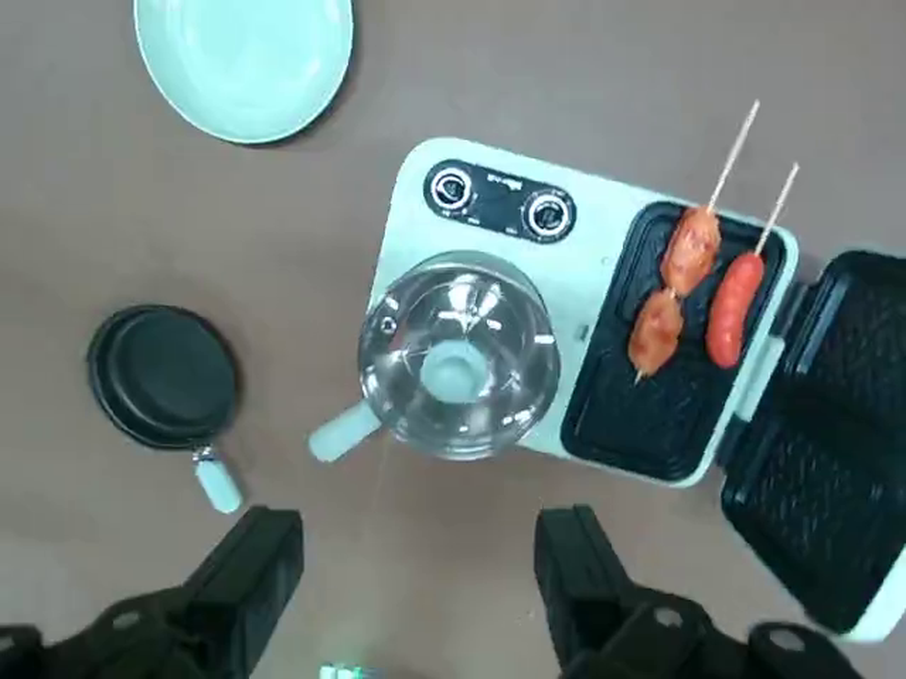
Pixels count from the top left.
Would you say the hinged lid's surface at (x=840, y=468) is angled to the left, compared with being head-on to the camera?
Yes
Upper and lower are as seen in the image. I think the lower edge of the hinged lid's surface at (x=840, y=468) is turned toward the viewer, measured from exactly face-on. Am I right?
Yes
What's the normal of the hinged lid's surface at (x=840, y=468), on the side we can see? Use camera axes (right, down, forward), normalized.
(-0.97, -0.22, -0.13)
